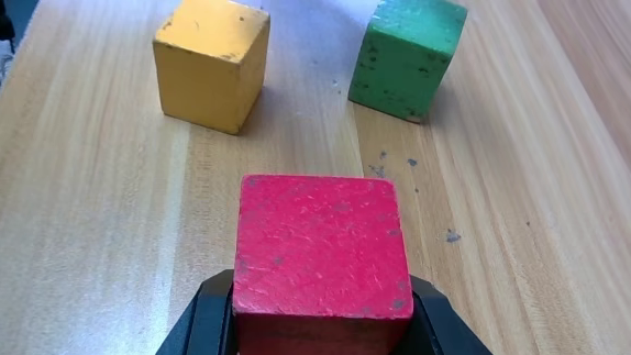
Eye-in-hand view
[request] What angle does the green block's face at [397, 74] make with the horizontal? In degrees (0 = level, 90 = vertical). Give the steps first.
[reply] Normal (right, down, forward): (-0.31, 0.70, -0.64)
Up: (0.16, -0.66, -0.74)
Result: 88 degrees.
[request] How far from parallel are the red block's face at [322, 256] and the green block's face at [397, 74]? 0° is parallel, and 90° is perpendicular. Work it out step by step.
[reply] Normal (right, down, forward): (0.11, -0.67, -0.73)
Other normal: (-0.31, 0.70, -0.64)
Result: 88 degrees.
